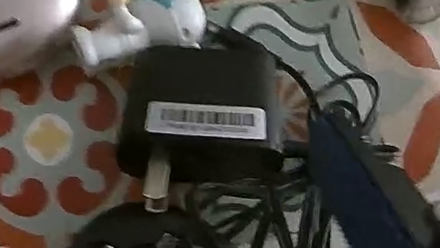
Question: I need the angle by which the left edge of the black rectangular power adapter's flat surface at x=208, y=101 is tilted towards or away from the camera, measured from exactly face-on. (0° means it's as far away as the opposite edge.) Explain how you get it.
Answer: Normal (right, down, forward): [0.13, -0.55, -0.83]
Result: towards the camera by 8°

